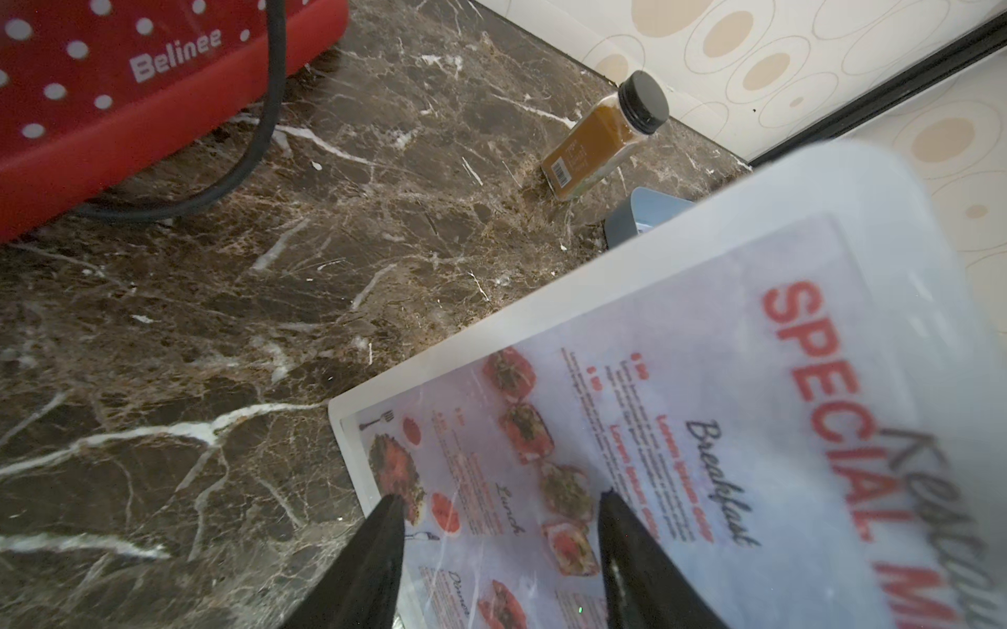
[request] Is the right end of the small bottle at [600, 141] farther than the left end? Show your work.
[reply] Ends: right [660, 86]; left [550, 188]
Axis, left to right (right, down, forward): [0.55, -0.31, -0.78]
Result: No
